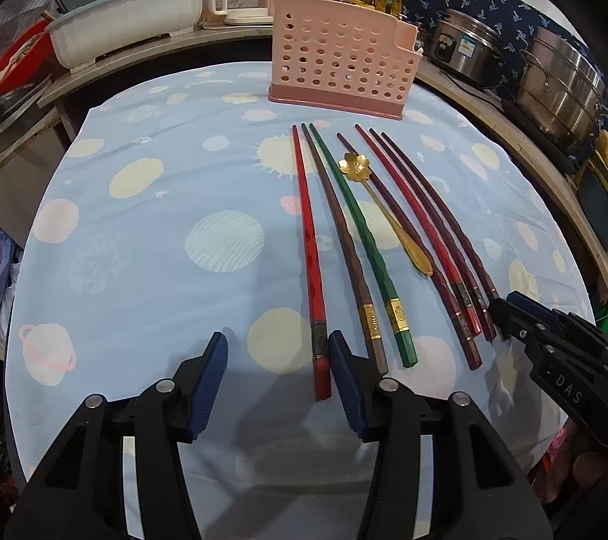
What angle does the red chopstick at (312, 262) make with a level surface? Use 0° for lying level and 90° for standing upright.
0°
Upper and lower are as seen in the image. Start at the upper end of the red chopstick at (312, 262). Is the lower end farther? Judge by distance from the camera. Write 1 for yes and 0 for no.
0
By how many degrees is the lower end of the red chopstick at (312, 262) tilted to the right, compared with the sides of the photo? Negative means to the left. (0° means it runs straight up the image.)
6
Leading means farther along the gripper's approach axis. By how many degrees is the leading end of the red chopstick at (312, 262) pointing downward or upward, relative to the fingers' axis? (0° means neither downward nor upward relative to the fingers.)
45° up
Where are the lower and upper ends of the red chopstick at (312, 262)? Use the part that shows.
(324, 399) and (293, 125)
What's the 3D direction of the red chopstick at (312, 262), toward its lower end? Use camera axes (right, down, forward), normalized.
x=0.08, y=0.87, z=-0.49
